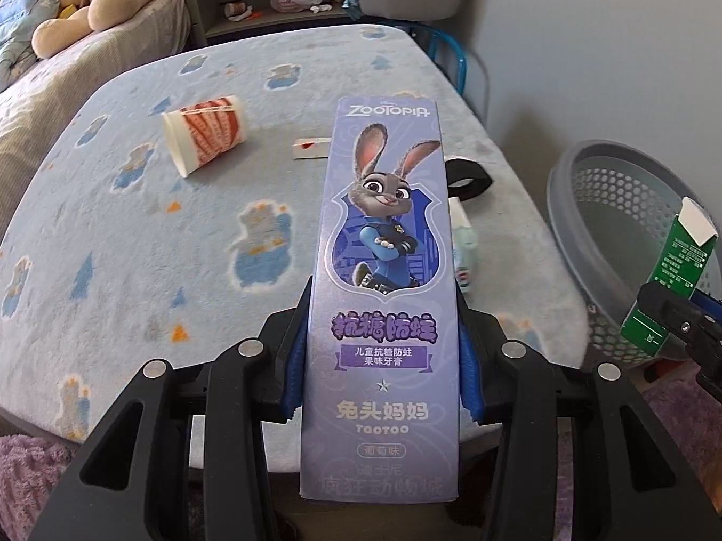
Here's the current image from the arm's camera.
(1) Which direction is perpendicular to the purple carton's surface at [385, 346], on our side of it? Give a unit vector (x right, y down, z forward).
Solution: x=-0.06, y=-0.35, z=-0.93
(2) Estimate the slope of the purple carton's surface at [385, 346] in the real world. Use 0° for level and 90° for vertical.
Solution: 10°.
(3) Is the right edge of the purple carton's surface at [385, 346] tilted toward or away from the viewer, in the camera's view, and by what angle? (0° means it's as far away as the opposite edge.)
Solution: 0°.
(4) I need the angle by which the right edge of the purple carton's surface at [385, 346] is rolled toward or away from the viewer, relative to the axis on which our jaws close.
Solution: 1° toward the viewer.
